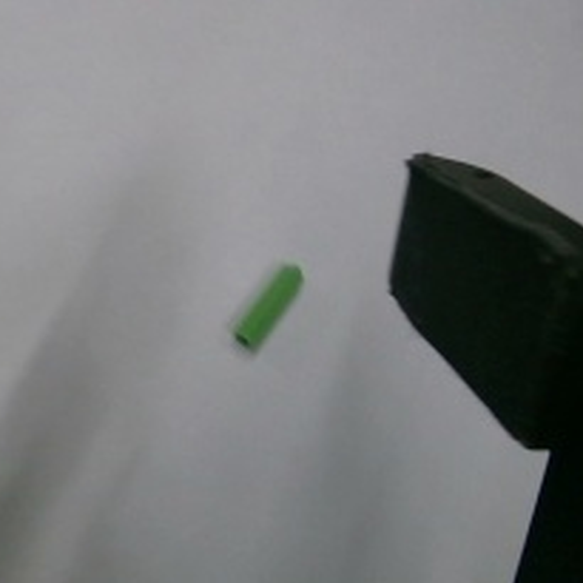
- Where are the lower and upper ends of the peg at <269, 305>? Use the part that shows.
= <239, 345> and <300, 265>
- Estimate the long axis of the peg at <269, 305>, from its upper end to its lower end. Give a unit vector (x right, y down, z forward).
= x=-0.50, y=0.68, z=-0.54
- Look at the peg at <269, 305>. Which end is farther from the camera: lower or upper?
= The upper end.
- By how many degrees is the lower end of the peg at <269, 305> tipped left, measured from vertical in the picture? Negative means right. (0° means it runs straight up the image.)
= 37
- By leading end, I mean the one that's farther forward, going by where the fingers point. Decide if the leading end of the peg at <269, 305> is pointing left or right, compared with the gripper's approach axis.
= Right.
